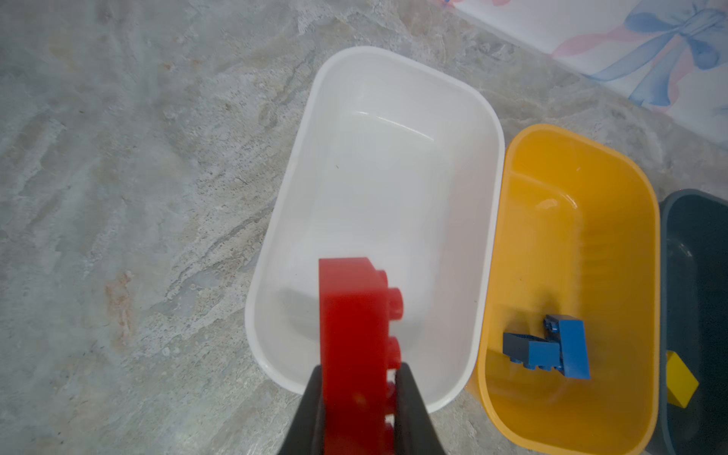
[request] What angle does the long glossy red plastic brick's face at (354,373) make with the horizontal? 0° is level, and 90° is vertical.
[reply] 14°
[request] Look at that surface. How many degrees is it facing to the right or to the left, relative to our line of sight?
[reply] right by 6°
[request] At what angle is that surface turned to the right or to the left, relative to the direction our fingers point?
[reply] right by 6°
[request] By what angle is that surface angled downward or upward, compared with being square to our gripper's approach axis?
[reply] up by 22°
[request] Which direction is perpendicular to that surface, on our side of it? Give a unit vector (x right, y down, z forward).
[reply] x=0.12, y=0.05, z=-0.99
